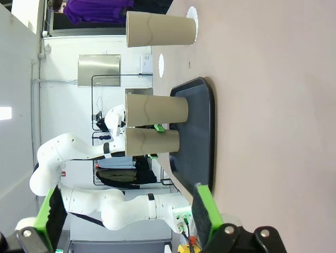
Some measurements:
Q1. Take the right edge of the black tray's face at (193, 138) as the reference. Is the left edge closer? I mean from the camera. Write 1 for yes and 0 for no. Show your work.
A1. Normal (right, down, forward): (-0.98, 0.02, -0.21)
Result: 0

